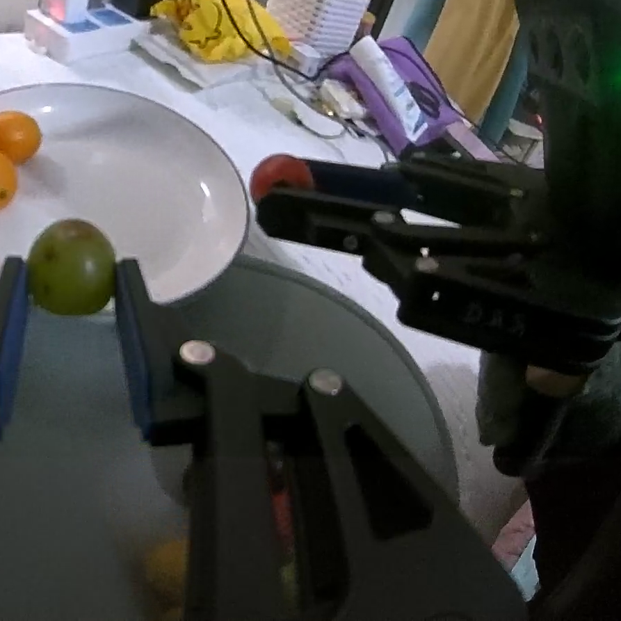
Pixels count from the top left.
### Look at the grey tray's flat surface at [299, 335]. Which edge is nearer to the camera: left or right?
the left edge

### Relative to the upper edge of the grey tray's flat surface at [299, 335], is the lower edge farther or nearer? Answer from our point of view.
nearer

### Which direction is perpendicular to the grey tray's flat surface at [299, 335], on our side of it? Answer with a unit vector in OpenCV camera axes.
(0.53, -0.50, -0.69)

